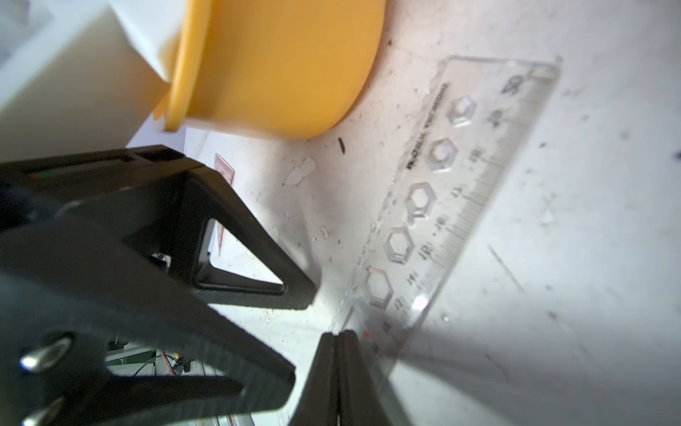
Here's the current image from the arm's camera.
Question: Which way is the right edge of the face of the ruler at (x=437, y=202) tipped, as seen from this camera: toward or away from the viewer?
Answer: toward the viewer

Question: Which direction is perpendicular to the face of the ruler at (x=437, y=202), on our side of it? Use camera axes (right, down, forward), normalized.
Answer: (-0.76, -0.04, -0.65)

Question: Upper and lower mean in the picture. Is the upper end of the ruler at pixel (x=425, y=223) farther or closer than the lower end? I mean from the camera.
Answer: closer

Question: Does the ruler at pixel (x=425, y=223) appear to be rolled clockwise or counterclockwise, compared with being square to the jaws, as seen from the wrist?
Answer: clockwise

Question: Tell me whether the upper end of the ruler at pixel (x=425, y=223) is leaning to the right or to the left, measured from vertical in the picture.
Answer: to the right

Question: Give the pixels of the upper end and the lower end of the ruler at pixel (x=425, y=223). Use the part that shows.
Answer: (x=503, y=53) and (x=356, y=370)

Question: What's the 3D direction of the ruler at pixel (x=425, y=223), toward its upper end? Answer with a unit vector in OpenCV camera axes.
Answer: (0.33, -0.89, -0.33)

